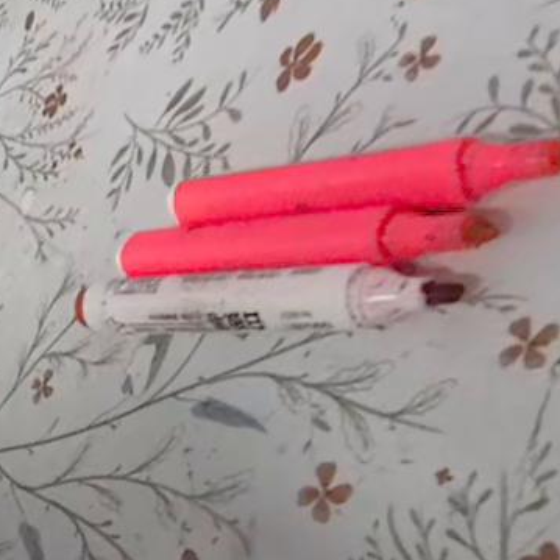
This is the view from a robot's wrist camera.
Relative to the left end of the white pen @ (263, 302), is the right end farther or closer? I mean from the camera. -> closer
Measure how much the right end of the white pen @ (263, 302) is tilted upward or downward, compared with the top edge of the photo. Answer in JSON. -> {"direction": "up", "degrees": 3}
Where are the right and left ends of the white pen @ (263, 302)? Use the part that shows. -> (467, 291) and (77, 311)
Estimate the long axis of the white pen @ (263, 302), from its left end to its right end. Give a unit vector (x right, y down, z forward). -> (0.78, -0.04, -0.63)
